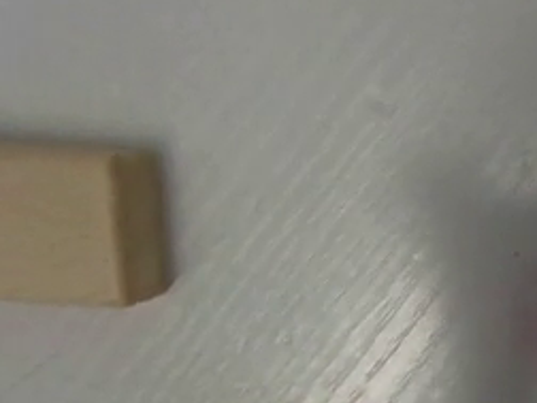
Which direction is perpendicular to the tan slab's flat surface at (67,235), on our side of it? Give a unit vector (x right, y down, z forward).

(-0.34, 0.13, -0.93)

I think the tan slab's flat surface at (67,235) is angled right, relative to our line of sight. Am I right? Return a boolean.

False

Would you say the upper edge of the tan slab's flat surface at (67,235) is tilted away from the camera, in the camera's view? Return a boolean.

False

